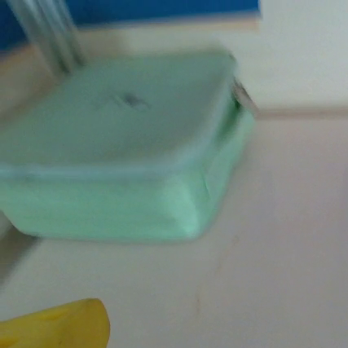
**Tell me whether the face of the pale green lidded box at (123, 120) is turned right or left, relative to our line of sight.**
Left.

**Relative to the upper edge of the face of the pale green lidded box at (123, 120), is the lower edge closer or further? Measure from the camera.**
Closer.

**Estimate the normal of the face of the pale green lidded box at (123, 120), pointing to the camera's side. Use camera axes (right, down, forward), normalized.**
[-0.25, -0.77, -0.58]

